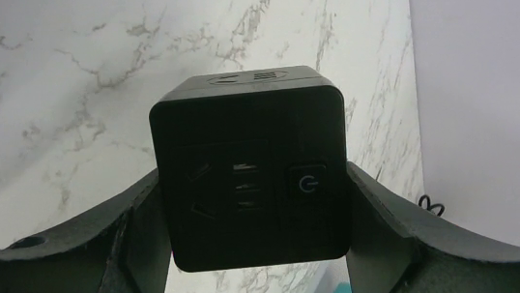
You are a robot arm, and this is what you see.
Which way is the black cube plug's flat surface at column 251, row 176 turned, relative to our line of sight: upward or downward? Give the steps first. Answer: Normal (right, down, forward): (0.03, 0.27, -0.96)
Result: Downward.
